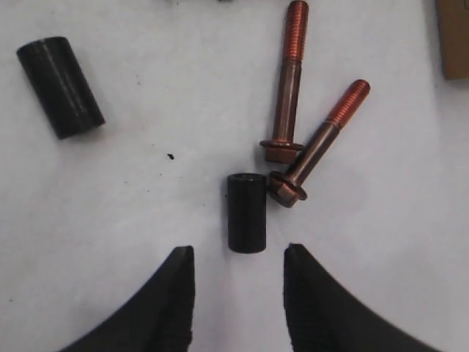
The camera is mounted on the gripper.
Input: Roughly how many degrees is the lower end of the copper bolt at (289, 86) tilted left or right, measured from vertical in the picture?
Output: 7 degrees left
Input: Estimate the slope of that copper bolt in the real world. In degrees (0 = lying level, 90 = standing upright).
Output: 4 degrees
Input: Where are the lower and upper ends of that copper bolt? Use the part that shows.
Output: (280, 162) and (299, 0)
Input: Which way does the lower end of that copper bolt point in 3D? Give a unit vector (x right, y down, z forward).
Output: [-0.11, 0.99, 0.08]
